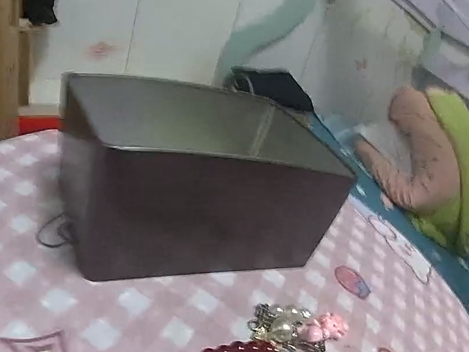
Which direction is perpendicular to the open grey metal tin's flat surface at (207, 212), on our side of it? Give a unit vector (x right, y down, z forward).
(0.46, 0.55, -0.70)
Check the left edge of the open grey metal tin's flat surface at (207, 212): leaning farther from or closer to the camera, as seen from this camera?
closer
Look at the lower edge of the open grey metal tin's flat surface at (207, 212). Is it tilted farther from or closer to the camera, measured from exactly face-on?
farther
